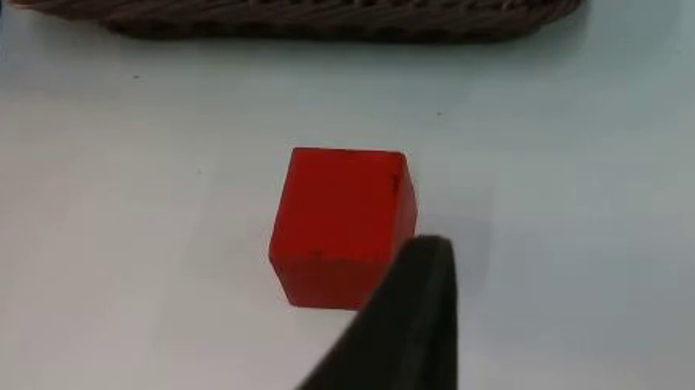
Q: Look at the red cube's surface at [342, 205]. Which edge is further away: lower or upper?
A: The upper edge.
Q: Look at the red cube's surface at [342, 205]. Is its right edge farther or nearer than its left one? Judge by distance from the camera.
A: Nearer.
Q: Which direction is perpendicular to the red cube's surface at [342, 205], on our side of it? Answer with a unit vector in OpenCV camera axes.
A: [-0.19, -0.48, -0.86]
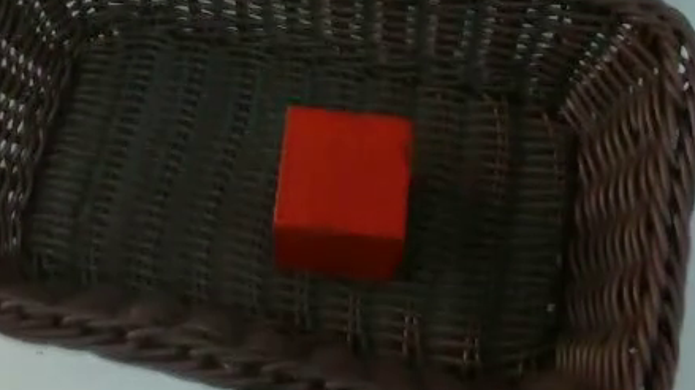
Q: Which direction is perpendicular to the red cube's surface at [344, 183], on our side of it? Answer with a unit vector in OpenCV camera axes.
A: [0.02, -0.39, -0.92]
